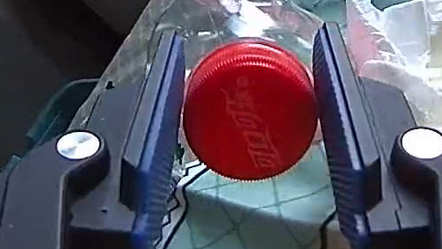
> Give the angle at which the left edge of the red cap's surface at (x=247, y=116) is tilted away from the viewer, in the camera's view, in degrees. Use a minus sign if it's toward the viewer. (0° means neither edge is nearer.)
3
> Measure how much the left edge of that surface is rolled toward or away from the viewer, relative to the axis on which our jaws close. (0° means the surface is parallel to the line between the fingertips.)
Away from the viewer by 3 degrees
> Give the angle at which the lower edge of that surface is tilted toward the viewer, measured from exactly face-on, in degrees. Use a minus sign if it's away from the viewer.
-27
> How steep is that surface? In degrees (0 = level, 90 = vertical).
69 degrees
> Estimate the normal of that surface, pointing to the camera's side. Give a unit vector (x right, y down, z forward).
x=-0.09, y=0.47, z=-0.88
